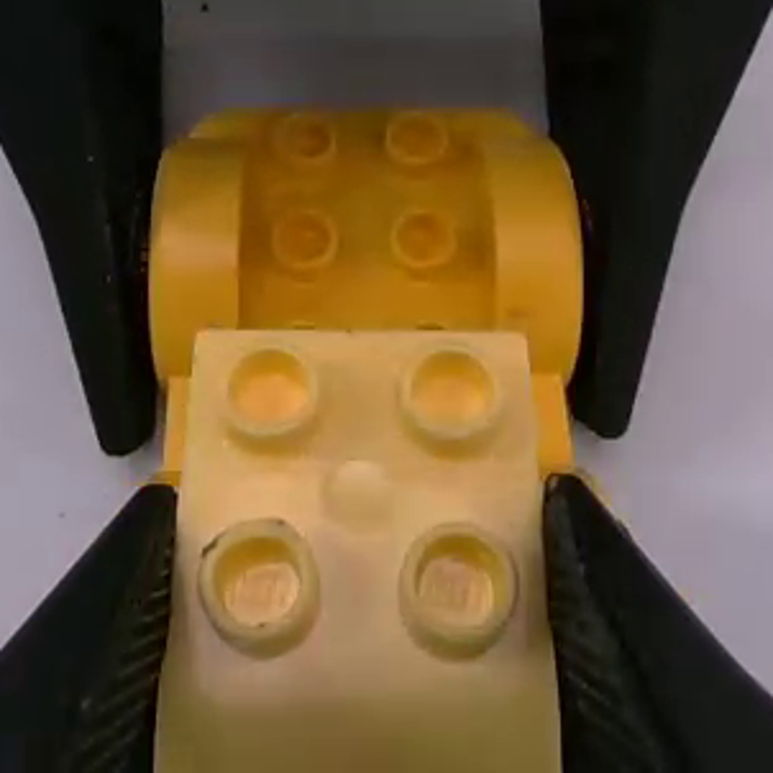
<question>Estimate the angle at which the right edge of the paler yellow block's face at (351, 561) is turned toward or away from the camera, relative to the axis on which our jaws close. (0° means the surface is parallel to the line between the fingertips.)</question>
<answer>1 degree toward</answer>
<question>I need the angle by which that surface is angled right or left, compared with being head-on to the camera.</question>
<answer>2 degrees left</answer>
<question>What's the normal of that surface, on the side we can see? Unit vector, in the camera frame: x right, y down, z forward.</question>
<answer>(0.00, -0.20, -0.98)</answer>
